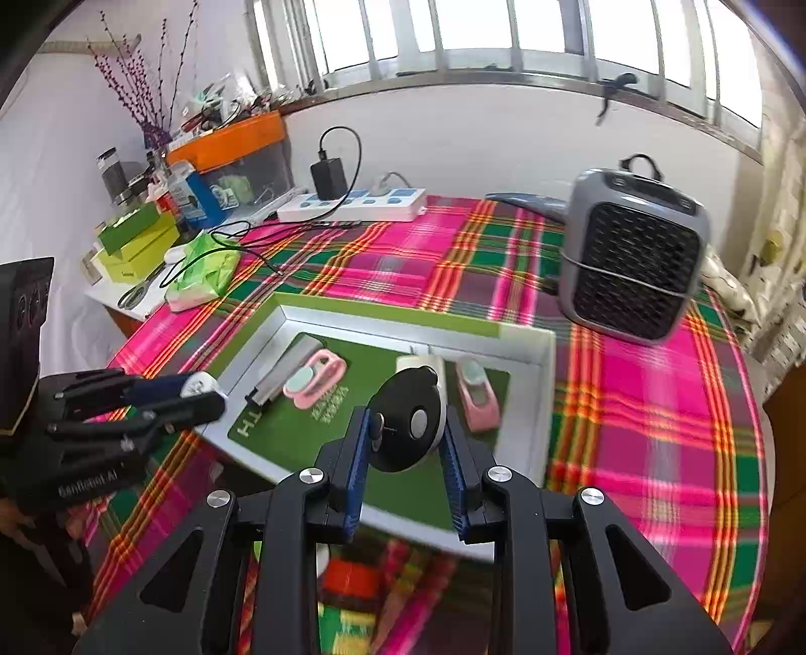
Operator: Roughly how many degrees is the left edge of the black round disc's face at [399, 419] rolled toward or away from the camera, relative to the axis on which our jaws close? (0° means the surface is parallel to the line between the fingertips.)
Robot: away from the camera by 42°
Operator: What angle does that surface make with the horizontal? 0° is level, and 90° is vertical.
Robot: 36°
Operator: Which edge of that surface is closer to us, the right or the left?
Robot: the right edge
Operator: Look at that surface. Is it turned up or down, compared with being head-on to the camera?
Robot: up
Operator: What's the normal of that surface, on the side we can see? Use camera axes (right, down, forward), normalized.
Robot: (-0.67, -0.41, -0.62)
